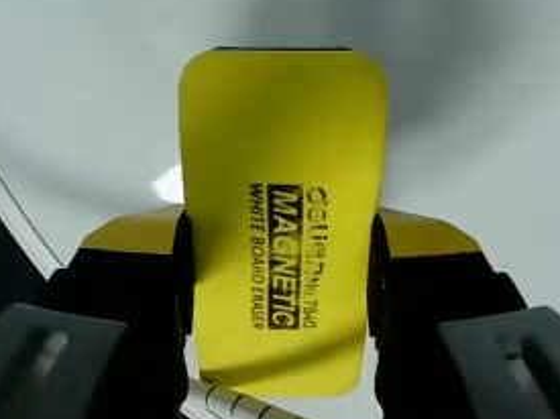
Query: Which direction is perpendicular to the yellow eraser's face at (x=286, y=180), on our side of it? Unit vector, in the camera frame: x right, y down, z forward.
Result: (0.00, 0.36, -0.93)
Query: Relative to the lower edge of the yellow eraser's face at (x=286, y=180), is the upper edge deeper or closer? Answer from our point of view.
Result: closer
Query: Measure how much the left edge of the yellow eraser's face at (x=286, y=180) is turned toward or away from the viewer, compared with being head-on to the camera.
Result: 1 degree toward the viewer
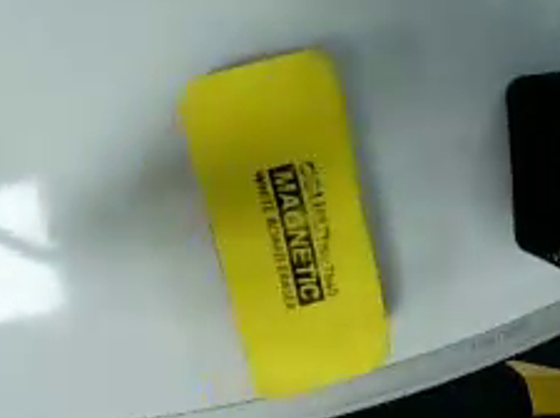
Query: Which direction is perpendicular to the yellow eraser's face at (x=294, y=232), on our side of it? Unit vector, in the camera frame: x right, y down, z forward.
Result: (0.11, 0.20, -0.97)
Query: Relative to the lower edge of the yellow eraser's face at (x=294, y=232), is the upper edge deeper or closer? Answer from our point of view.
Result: closer
